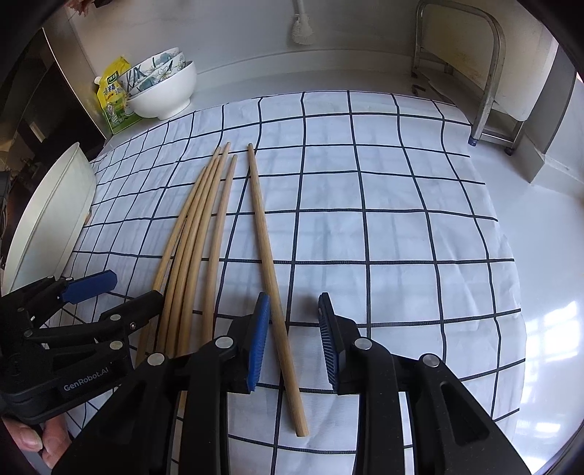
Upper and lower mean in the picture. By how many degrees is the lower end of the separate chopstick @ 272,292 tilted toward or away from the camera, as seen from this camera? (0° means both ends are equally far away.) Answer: 30° toward.
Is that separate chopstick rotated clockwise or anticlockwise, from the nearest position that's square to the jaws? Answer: Anticlockwise.
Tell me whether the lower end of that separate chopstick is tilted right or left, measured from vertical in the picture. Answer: Right.
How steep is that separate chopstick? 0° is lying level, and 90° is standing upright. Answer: 0°.
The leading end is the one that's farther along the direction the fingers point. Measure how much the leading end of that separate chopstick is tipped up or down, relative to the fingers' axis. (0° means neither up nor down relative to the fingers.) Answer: 47° up.
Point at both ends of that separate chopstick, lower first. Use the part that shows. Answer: 303,437 and 249,143
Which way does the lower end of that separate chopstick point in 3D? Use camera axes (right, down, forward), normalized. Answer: (0.20, 0.84, -0.51)
